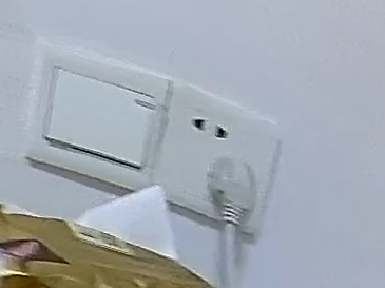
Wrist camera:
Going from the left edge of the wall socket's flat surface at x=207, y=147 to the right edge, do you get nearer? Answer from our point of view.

No.

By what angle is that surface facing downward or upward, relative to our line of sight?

Downward by 4°.

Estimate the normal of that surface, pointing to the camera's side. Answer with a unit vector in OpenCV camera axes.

[0.35, 0.06, -0.93]

